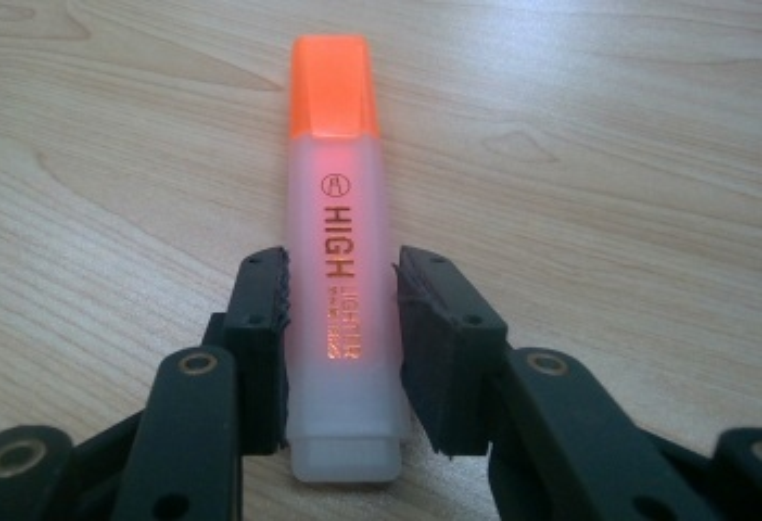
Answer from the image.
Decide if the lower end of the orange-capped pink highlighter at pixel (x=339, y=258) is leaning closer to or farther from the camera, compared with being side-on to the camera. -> Closer
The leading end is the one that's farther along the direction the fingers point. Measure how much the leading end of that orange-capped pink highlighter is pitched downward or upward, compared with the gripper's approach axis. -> 49° up
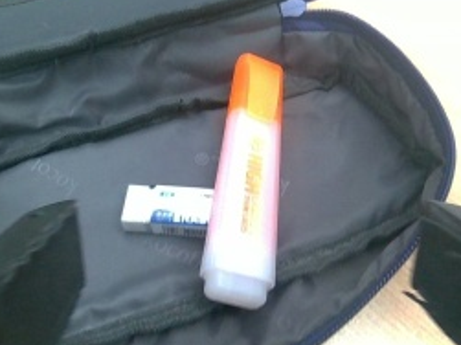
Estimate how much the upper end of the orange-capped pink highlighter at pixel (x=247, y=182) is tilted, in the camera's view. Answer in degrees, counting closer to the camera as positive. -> -41
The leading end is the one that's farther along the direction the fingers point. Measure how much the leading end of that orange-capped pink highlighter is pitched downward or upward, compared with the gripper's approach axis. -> 38° up
